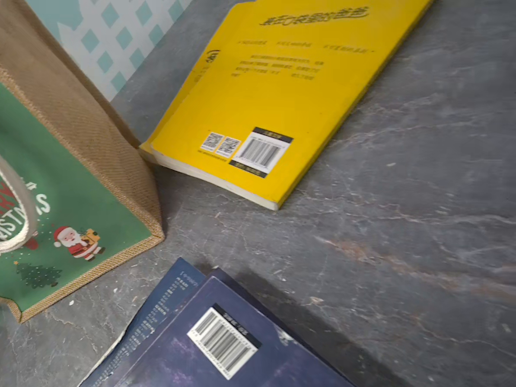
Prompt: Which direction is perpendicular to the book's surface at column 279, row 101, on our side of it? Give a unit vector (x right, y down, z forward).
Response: (-0.09, -0.49, -0.86)

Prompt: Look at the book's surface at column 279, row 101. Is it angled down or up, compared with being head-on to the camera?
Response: up

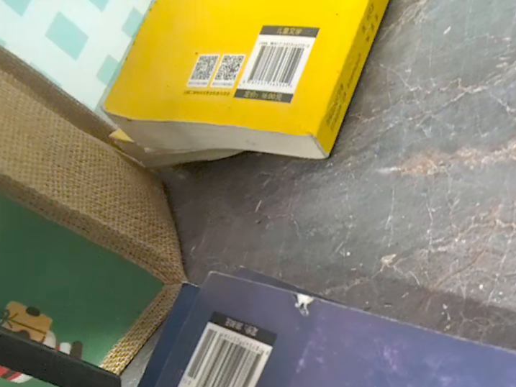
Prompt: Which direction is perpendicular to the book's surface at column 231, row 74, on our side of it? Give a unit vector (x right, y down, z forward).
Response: (-0.56, -0.54, -0.63)

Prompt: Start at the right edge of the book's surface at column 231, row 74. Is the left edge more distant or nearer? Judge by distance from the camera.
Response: more distant

